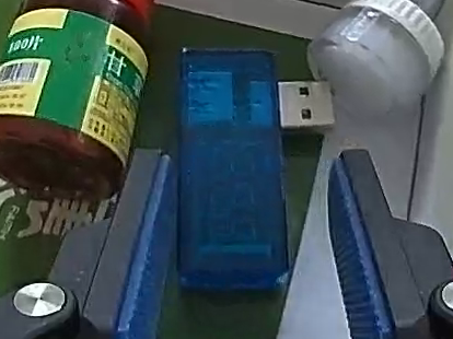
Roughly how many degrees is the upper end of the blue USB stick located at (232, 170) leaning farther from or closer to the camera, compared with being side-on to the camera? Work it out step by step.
Ends: upper (227, 48); lower (238, 291)
Axis, lower to upper (right, down, forward): [-0.03, -0.93, 0.35]
Result: Farther by 21°
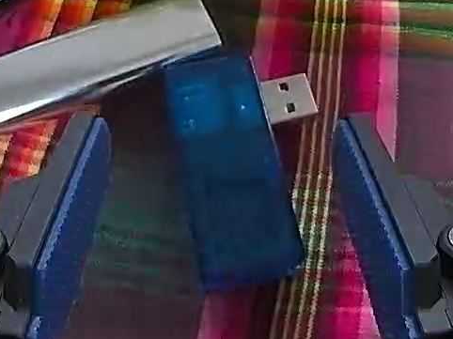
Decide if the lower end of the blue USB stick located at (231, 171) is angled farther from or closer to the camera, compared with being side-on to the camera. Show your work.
Ends: lower (259, 286); upper (204, 55)
Axis, upper to lower (right, down, forward): [0.21, 0.91, -0.36]
Result: Closer
